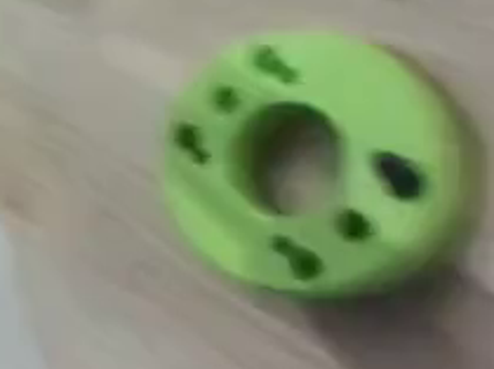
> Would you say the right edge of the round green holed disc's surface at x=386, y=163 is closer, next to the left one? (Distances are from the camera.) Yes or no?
Yes
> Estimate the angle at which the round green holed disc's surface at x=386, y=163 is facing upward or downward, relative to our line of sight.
9 degrees up
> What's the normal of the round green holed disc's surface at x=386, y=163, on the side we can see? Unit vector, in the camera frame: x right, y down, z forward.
(-0.44, -0.14, -0.89)
